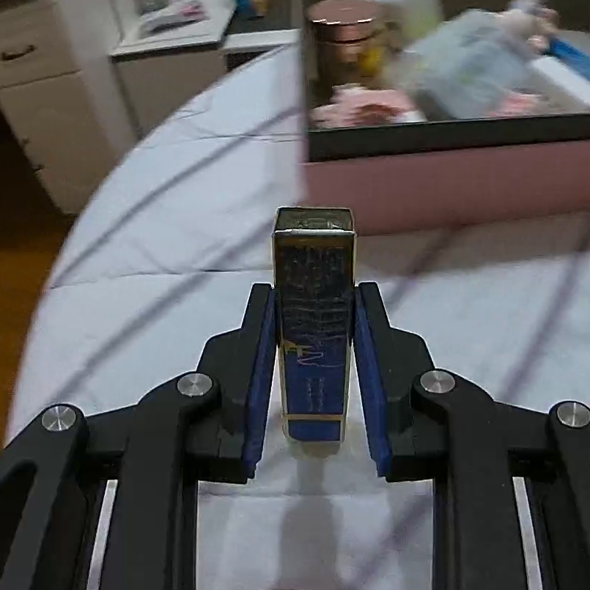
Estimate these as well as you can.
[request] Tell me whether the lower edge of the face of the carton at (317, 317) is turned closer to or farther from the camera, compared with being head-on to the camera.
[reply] Farther.
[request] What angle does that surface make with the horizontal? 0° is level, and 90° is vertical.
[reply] 65°.
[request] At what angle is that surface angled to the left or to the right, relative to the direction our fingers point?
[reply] Left by 1°.
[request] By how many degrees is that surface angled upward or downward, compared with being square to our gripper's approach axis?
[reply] Down by 3°.
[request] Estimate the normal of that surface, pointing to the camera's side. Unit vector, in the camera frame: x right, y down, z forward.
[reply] (-0.03, 0.55, -0.84)
